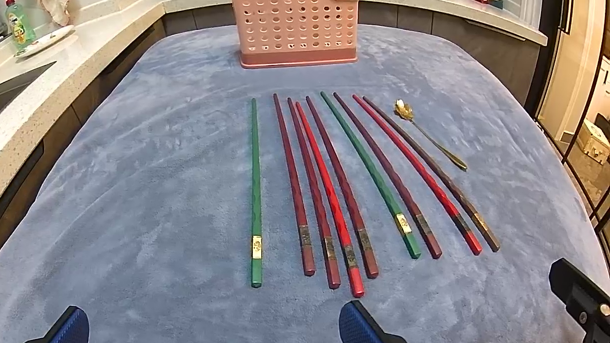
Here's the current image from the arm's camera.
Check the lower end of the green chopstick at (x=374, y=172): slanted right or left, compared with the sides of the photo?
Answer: right
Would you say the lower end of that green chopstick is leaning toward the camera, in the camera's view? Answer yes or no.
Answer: yes
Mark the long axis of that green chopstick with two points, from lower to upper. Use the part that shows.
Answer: (x=418, y=257) and (x=321, y=92)
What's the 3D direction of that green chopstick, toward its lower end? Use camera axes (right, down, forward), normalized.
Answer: (0.27, 0.66, -0.70)
